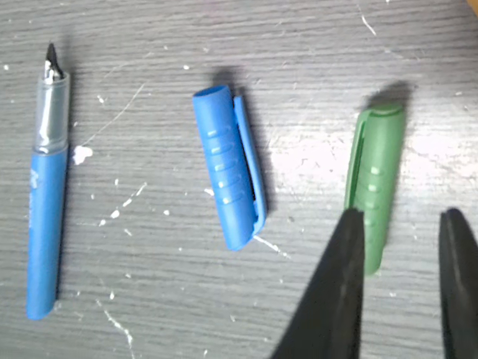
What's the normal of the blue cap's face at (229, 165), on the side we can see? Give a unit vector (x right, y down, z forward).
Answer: [0.07, 0.37, -0.93]
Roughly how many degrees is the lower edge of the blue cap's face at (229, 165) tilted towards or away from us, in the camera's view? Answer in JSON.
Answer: {"direction": "away", "degrees": 20}
